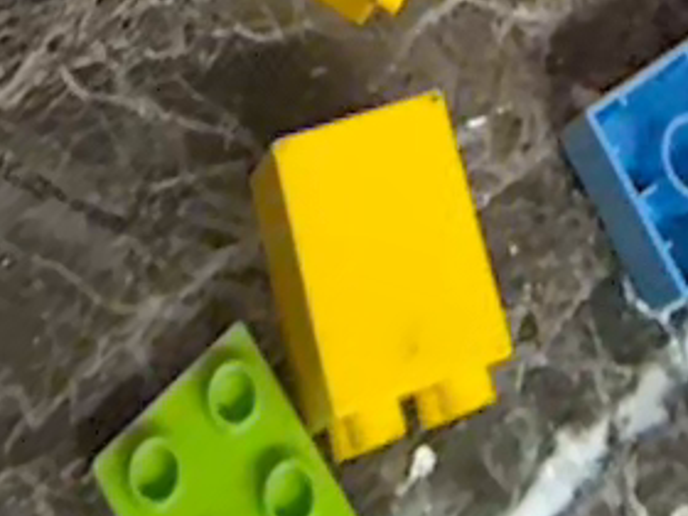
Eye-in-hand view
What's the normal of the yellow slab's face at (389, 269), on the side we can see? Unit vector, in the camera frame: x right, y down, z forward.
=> [0.19, -0.13, -0.97]
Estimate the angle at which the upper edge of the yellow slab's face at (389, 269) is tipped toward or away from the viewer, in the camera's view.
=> away from the viewer by 7 degrees
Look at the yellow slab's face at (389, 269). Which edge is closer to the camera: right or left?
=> the left edge
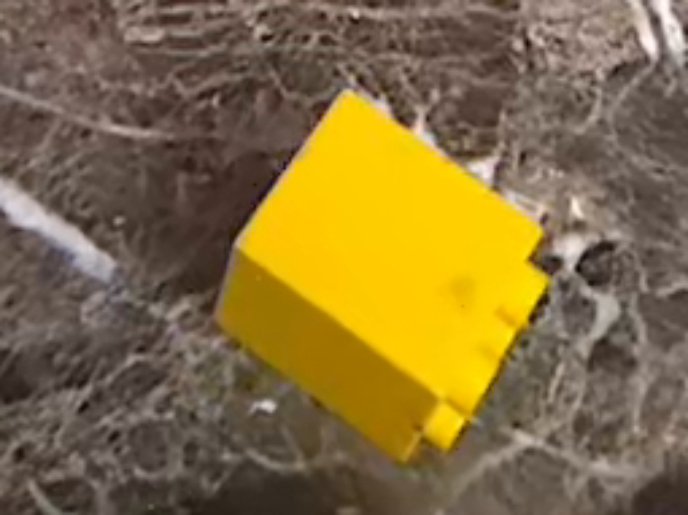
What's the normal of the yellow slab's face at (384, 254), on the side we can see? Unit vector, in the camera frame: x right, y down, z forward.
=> [0.15, -0.36, -0.92]
